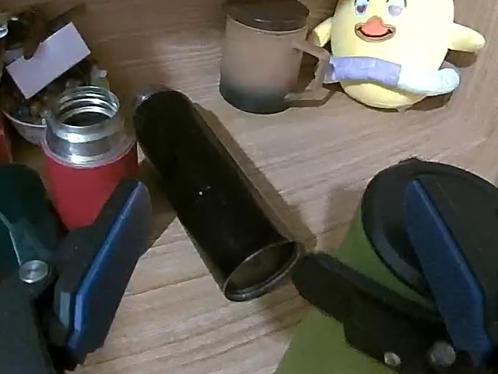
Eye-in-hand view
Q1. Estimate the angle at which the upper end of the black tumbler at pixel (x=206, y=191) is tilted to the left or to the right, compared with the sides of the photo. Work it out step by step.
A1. Ends: upper (x=148, y=89); lower (x=270, y=289)
Result: left by 32 deg

